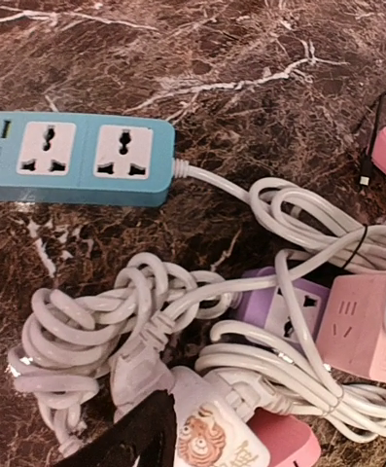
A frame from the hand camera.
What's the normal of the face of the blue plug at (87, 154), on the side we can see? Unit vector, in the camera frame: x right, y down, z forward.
x=0.17, y=-0.17, z=-0.97

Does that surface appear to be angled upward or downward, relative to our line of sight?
Up.

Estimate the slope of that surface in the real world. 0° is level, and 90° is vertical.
1 degree.

